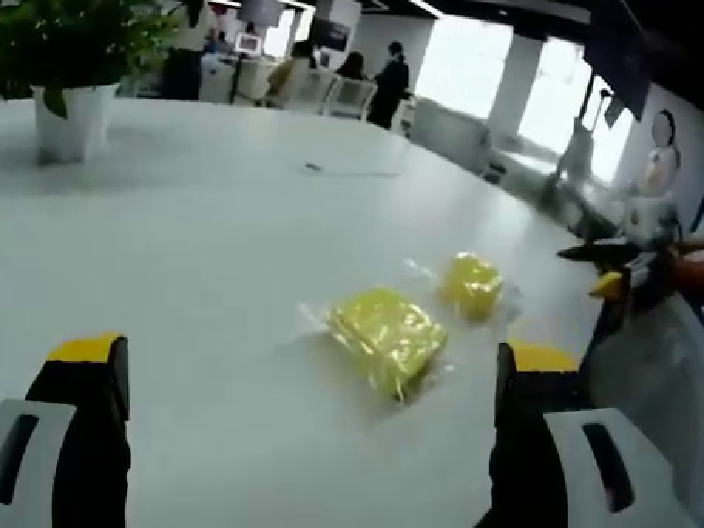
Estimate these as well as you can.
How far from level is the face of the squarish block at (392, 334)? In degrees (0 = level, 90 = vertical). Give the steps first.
Normal (right, down, forward): (0.31, -0.77, -0.55)
Up: (0.30, -0.79, -0.53)
Result: 2°
